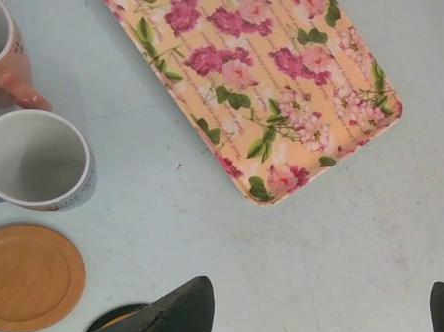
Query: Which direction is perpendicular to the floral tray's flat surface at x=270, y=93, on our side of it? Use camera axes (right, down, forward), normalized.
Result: (0.12, -0.26, -0.96)
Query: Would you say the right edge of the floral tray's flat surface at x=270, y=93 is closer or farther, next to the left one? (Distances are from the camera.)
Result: farther
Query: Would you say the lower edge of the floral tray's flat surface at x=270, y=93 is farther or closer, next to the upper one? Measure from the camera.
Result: closer
